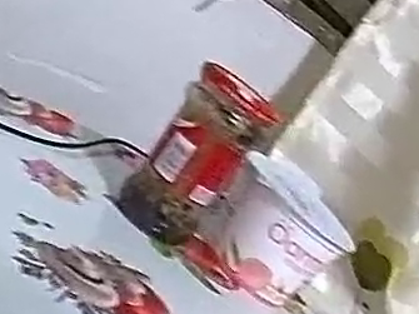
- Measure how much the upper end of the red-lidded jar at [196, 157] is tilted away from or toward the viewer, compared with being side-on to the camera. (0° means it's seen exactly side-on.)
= Toward the viewer by 13 deg.
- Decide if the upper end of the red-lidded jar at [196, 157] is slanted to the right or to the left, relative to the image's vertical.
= To the right.
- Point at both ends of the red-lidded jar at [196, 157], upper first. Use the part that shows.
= [248, 84] and [142, 230]
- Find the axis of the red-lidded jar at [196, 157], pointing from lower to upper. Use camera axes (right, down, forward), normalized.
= [0.60, -0.77, -0.21]
